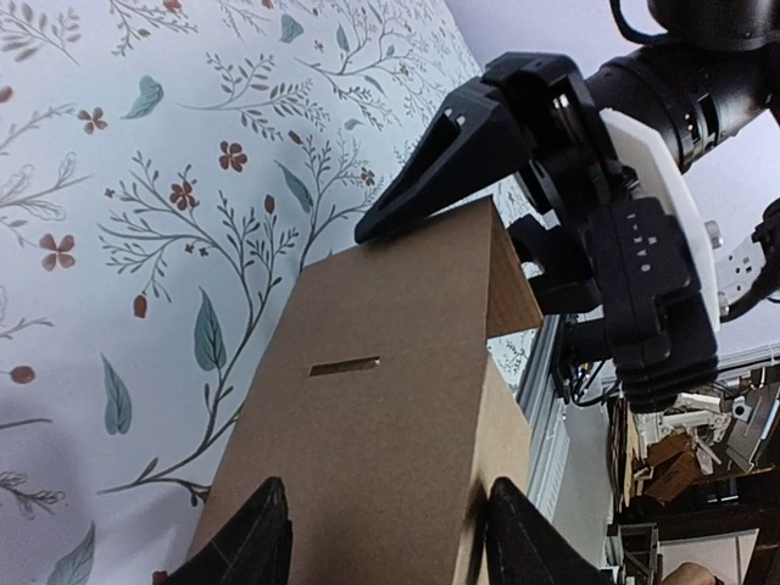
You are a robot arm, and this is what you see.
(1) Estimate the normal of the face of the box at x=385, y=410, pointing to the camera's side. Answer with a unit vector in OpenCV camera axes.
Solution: (-0.54, -0.62, -0.58)
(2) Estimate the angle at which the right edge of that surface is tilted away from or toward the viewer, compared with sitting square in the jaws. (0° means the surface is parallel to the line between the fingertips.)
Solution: toward by 33 degrees
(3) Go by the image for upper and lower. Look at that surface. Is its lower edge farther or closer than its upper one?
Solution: closer
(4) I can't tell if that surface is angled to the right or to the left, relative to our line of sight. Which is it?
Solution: left
